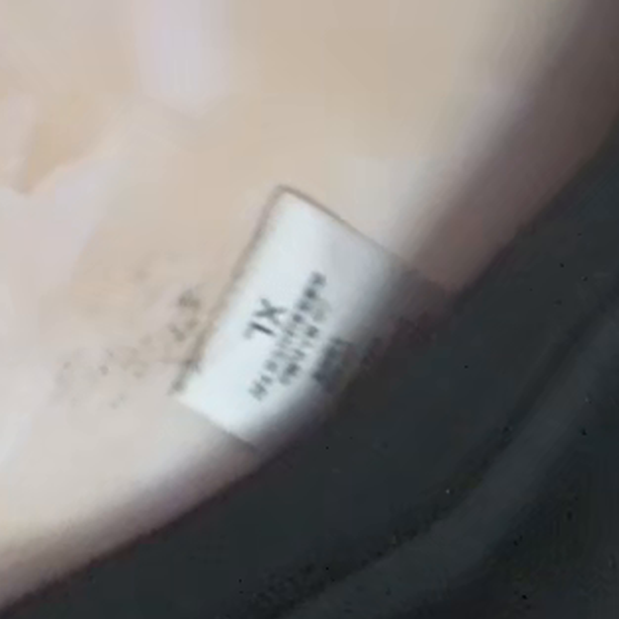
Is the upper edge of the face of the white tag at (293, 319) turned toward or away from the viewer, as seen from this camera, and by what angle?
Toward the viewer by 19°
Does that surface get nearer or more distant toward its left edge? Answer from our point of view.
Nearer
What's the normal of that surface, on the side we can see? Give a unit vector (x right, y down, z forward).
[0.40, 0.29, -0.87]
